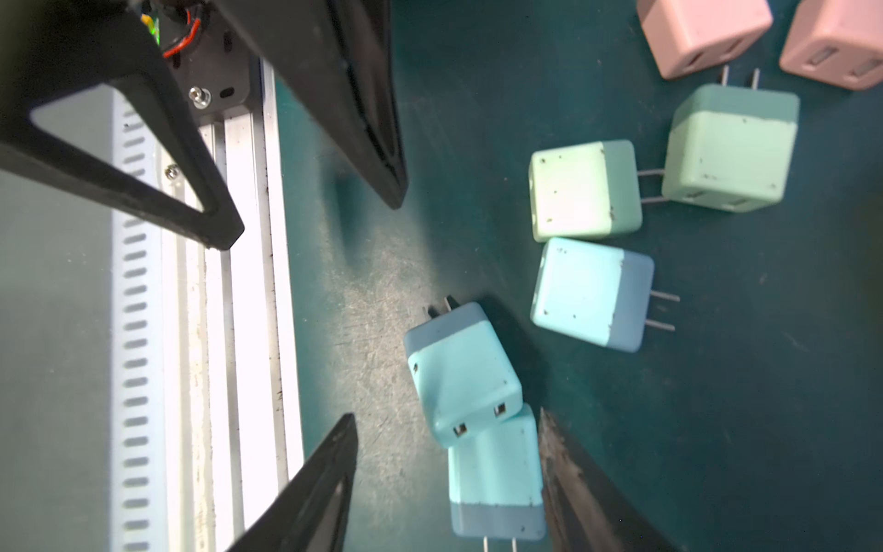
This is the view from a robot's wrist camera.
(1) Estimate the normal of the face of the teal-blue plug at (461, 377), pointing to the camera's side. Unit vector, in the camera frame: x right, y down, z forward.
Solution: (-0.21, -0.51, -0.83)
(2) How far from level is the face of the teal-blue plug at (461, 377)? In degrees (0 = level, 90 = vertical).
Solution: 26 deg
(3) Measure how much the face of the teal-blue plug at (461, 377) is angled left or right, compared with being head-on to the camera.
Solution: left by 9 deg
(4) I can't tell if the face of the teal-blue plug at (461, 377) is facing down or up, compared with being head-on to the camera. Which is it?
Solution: up
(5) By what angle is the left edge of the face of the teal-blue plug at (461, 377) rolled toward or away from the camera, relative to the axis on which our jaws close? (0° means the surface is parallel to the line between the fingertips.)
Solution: away from the camera by 12 deg
